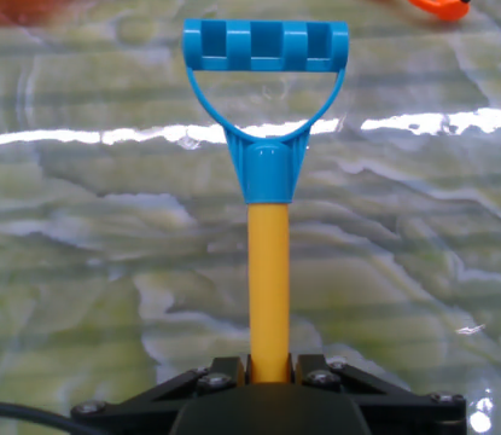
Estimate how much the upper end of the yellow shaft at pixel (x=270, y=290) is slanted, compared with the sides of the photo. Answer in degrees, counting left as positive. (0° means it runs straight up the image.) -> 1
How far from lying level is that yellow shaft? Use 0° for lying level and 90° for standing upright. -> 14 degrees
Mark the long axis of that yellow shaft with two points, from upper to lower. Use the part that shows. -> (x=269, y=204) and (x=270, y=381)
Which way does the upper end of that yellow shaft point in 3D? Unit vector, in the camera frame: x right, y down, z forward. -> (-0.01, -1.00, 0.06)
